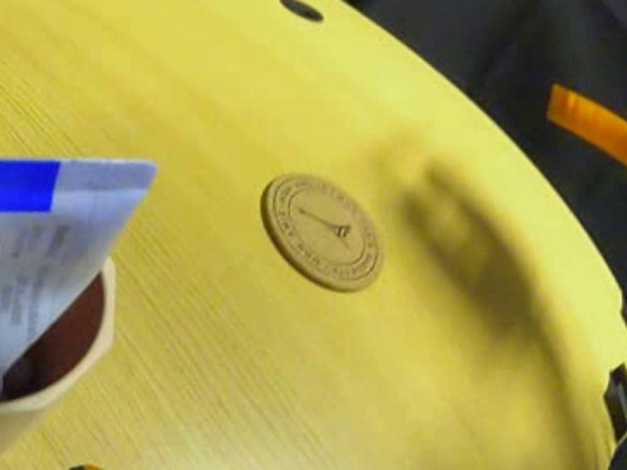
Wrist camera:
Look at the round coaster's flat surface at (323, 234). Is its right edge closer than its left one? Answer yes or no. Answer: No.
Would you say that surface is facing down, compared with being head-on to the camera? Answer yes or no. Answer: No.
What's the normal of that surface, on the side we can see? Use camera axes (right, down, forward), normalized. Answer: x=0.56, y=-0.56, z=-0.61
